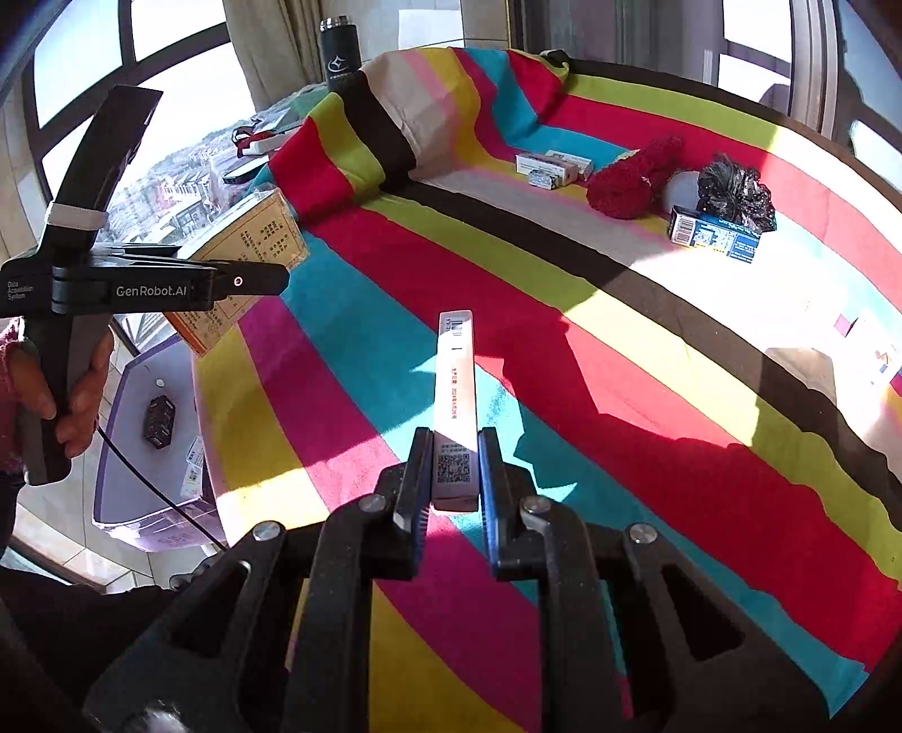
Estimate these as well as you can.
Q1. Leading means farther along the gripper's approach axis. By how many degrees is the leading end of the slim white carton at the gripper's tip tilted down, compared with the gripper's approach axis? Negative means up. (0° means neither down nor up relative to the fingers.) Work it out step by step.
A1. Ends: upper (457, 309); lower (454, 512)
Axis, lower to upper (right, down, forward): (0.02, -0.77, 0.64)
Fingers: (0.01, -0.29, 0.96)
Result: -33

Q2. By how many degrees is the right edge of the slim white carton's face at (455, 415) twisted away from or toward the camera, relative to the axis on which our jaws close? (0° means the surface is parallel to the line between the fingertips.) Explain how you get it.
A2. Normal (right, down, forward): (-0.11, -0.63, -0.77)
Line between the fingertips: (1.00, 0.00, -0.01)
Result: 6 deg toward

